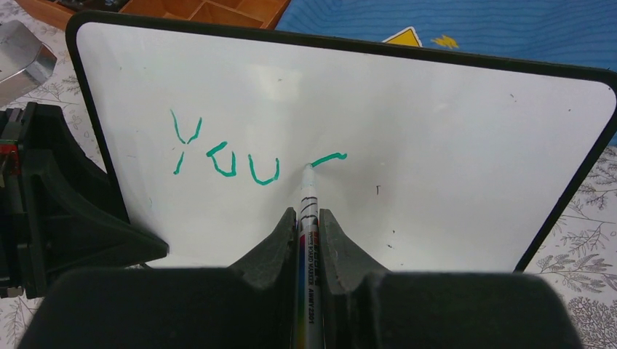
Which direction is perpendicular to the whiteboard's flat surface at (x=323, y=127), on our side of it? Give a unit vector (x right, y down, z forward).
[-0.18, 0.52, -0.84]
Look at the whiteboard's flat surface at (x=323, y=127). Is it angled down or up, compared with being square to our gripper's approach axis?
up
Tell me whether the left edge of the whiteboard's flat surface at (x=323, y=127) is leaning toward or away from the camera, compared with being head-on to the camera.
away from the camera
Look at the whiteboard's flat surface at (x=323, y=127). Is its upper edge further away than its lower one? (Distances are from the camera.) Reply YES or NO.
NO
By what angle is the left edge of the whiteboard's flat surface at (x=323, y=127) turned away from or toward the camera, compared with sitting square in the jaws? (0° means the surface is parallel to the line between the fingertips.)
away from the camera by 10 degrees
